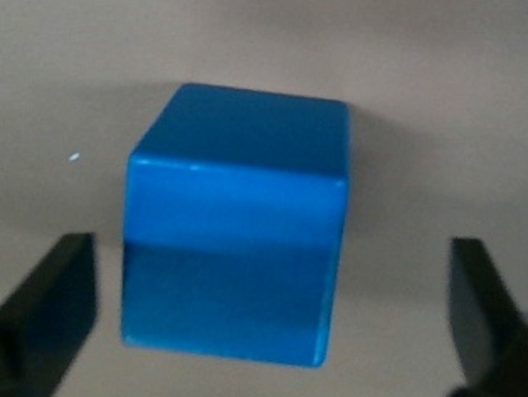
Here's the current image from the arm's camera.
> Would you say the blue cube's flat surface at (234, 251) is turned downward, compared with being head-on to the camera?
yes
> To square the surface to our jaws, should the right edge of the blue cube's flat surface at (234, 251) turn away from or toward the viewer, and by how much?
turn it 1 deg away from the viewer
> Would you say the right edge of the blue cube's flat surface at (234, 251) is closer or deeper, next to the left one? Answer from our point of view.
closer
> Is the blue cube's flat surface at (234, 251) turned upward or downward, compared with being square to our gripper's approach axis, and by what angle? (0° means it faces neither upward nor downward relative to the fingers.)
5 deg down
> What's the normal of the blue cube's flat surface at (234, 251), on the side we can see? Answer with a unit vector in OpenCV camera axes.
[-0.09, 0.45, -0.89]
